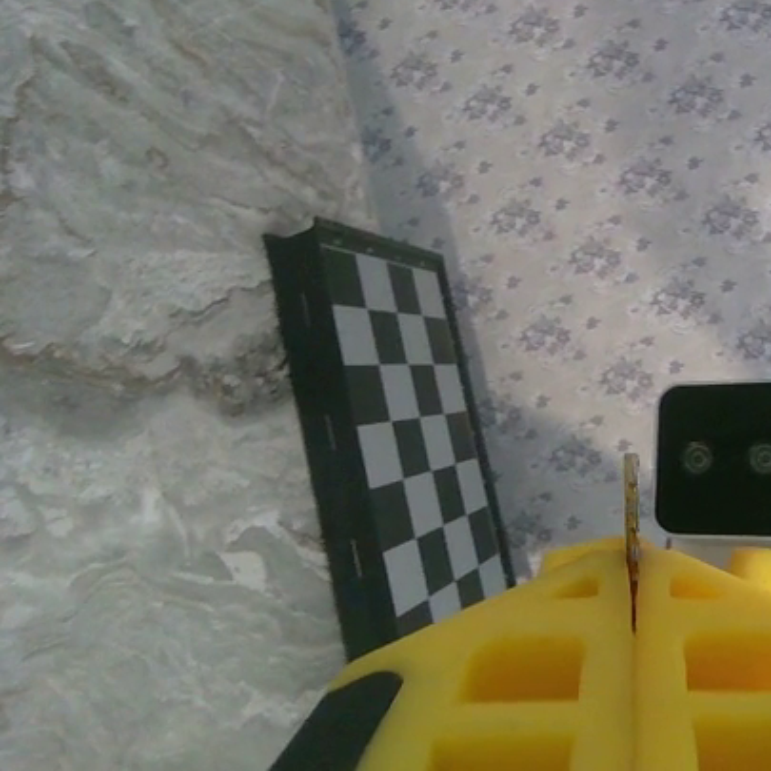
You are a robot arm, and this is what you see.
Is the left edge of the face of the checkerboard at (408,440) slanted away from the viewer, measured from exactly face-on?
No.
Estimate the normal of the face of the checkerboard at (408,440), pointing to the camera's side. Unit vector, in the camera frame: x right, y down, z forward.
[0.83, -0.23, -0.50]
